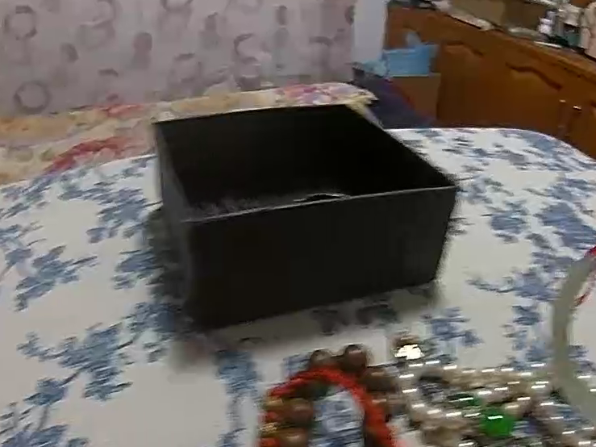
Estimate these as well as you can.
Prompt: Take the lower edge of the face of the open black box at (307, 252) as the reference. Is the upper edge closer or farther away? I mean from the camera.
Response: Closer.

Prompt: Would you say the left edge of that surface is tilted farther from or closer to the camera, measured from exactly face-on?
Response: Closer to the camera.

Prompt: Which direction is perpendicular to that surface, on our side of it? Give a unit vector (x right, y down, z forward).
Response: [0.35, 0.50, -0.79]

